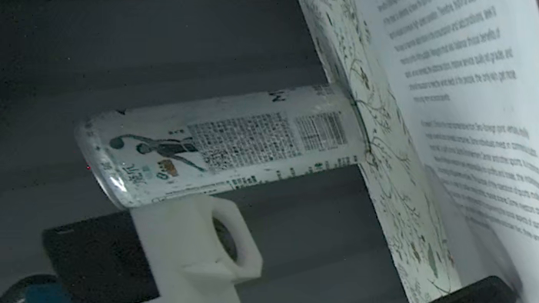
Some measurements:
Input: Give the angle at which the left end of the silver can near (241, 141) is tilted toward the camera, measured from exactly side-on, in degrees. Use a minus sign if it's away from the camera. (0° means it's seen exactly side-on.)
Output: 0
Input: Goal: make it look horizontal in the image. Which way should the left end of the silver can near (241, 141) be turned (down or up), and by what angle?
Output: Turn it up by 10 deg
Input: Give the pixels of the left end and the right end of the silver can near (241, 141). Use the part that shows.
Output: (90, 167) and (360, 121)
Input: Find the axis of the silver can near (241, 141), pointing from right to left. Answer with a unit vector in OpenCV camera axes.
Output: x=-0.96, y=0.29, z=-0.03
